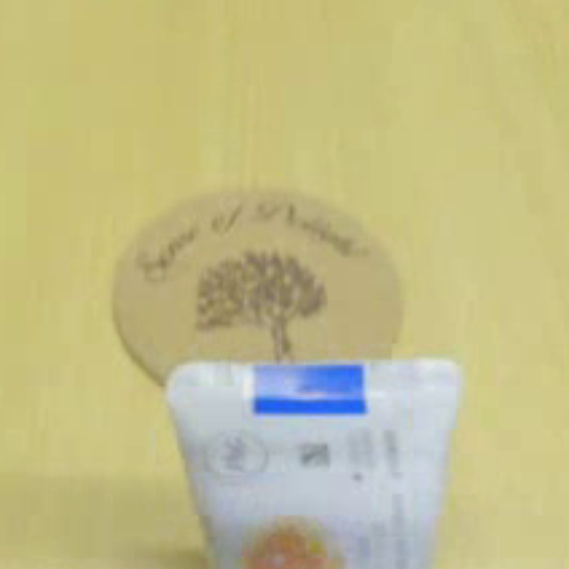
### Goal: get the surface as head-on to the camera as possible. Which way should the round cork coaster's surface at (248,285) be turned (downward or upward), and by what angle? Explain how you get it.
Normal (right, down, forward): [0.09, -0.64, -0.77]
Result: turn it 39° downward

